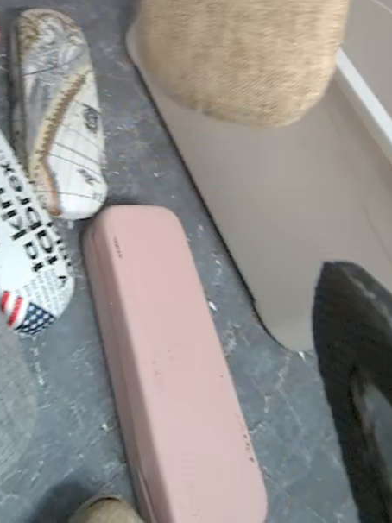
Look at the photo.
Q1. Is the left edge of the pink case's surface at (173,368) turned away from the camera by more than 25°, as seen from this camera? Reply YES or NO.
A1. NO

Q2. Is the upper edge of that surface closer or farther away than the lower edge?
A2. Farther away

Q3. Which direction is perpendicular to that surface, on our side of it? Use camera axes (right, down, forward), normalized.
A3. (0.62, -0.35, -0.70)

